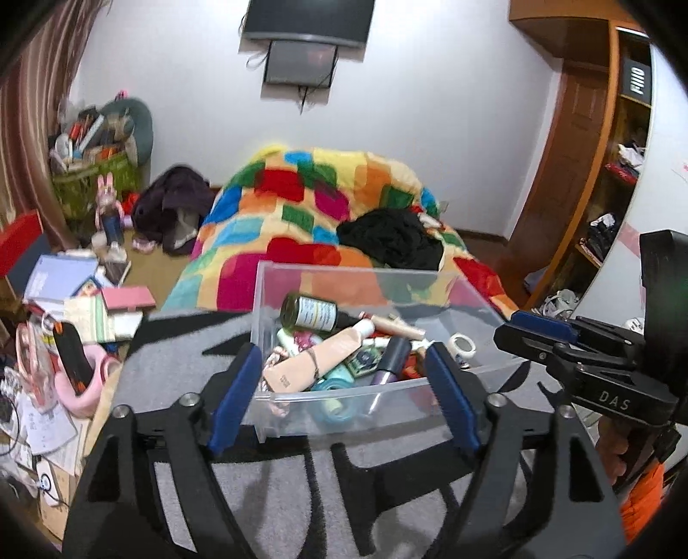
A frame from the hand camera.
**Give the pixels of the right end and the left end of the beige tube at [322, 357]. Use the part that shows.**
[373, 324] and [270, 388]

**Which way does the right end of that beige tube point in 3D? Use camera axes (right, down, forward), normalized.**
(0.59, -0.21, 0.78)

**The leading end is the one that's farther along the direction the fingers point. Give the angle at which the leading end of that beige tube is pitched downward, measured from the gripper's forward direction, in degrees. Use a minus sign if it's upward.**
1

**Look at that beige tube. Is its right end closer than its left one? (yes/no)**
No

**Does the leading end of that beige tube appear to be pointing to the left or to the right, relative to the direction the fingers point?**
Right

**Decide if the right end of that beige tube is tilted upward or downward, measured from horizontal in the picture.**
Up

